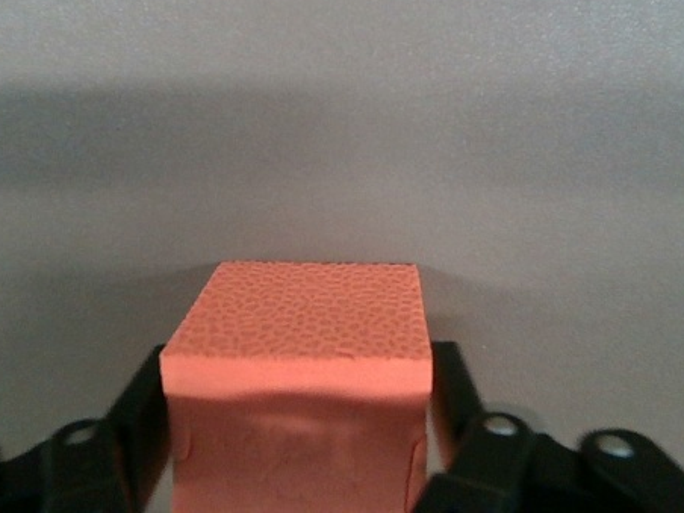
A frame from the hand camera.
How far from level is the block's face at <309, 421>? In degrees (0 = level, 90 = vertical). 2°
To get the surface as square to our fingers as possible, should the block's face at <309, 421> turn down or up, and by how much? Turn it 4° up
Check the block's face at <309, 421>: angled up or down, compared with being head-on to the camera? Down
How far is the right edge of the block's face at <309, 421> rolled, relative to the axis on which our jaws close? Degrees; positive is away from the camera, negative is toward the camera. -2
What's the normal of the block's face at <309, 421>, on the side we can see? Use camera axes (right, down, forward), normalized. [-0.04, 0.35, -0.94]
